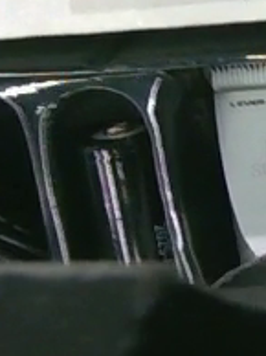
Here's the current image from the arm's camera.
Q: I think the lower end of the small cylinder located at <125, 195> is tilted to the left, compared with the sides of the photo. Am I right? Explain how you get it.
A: Ends: lower <138, 268>; upper <112, 124>
Result: no
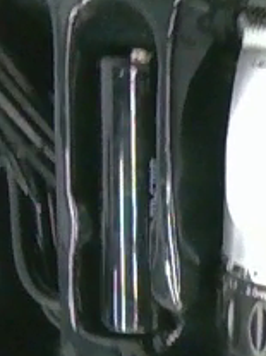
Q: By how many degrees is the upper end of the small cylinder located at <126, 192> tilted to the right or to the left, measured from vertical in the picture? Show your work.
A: Ends: upper <129, 47>; lower <124, 334>
Result: right by 1°
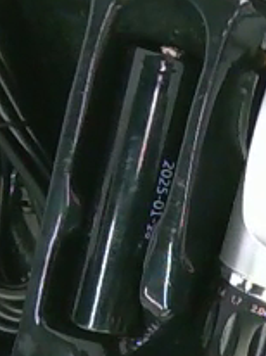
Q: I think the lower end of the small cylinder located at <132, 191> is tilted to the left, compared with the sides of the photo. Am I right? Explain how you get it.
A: Ends: lower <98, 332>; upper <167, 47>
Result: yes
